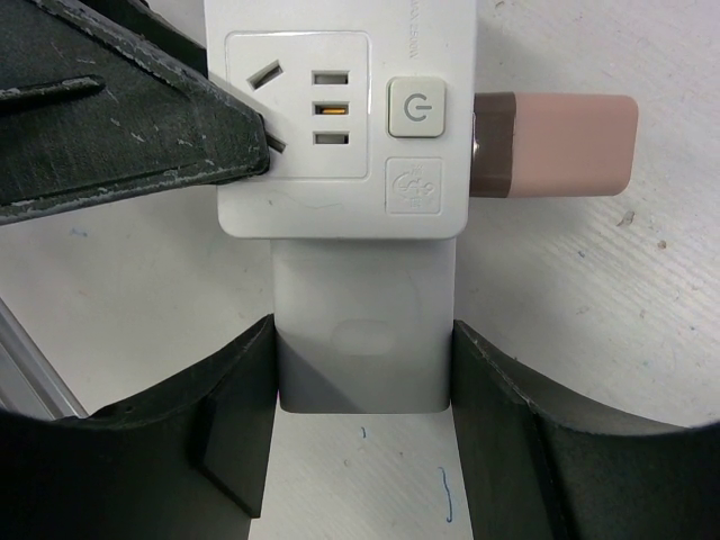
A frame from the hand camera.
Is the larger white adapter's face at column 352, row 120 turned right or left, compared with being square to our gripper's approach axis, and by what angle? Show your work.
Normal (right, down, forward): x=-0.05, y=0.21, z=-0.98
Fingers: x=0.01, y=-0.76, z=0.65
Result: 2 degrees left

